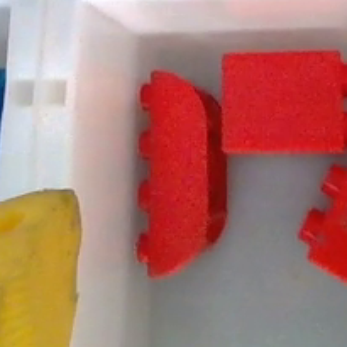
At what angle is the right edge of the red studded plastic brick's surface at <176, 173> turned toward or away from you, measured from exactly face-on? 17° toward
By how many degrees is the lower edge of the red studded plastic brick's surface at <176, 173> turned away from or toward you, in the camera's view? 1° away
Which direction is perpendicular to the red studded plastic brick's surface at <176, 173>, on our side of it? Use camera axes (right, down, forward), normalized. (-0.29, 0.01, -0.96)
